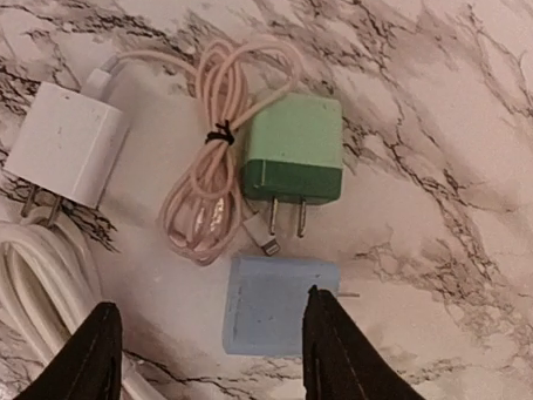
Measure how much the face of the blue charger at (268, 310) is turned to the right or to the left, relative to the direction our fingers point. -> Right by 4 deg.
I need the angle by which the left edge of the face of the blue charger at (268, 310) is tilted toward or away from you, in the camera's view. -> Toward by 13 deg.
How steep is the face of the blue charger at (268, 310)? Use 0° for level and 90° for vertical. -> 1 deg.
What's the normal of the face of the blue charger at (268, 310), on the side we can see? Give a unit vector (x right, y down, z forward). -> x=0.21, y=-0.11, z=-0.97
